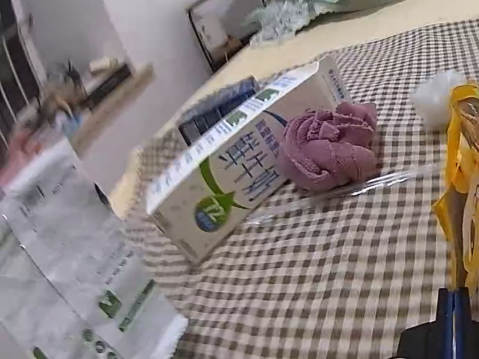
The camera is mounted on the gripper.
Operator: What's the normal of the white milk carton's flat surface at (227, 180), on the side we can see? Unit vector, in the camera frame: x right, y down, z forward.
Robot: (0.18, 0.28, -0.94)
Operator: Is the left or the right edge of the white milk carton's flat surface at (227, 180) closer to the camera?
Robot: Left
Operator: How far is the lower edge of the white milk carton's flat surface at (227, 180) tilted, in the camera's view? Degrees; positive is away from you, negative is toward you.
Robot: 17
